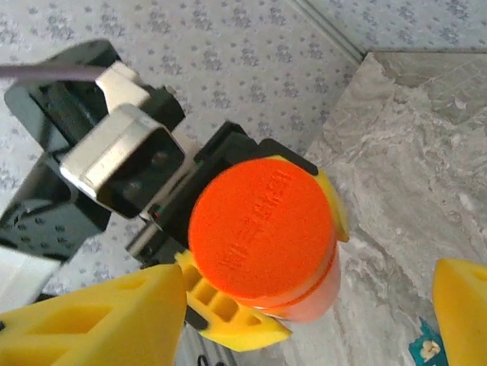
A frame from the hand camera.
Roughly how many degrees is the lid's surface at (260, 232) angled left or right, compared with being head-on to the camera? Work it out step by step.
Normal (right, down, forward): [-0.21, -0.37, -0.91]
Result: left by 10°
